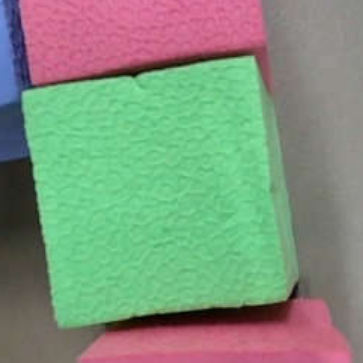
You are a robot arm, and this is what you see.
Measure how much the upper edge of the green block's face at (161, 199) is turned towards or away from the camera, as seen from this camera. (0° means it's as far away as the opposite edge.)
3 degrees away from the camera

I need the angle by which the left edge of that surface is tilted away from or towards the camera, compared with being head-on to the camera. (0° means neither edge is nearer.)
12 degrees away from the camera

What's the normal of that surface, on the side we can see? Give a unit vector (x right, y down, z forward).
[-0.17, -0.08, -0.98]

